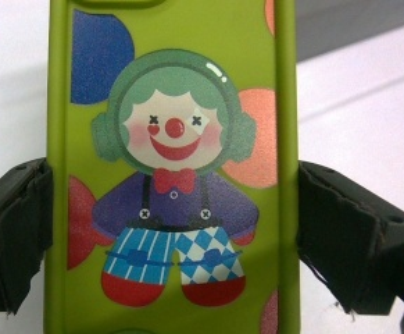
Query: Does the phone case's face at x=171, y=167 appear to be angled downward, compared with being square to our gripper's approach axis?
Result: No.
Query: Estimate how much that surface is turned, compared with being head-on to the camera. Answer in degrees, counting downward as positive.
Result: -5
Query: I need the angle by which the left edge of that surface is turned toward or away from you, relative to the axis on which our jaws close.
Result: 1° away.
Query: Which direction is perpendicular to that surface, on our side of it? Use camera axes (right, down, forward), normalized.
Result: x=0.18, y=-0.09, z=-0.98
